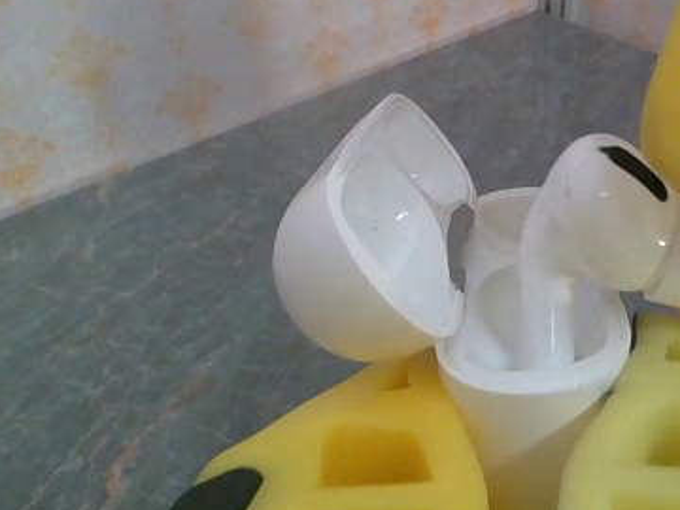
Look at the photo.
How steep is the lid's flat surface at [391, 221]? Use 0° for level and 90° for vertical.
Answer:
44°
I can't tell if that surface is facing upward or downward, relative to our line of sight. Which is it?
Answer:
up
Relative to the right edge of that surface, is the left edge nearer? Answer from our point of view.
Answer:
yes
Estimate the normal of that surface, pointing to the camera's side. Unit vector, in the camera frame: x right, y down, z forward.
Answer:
[0.60, -0.49, -0.63]
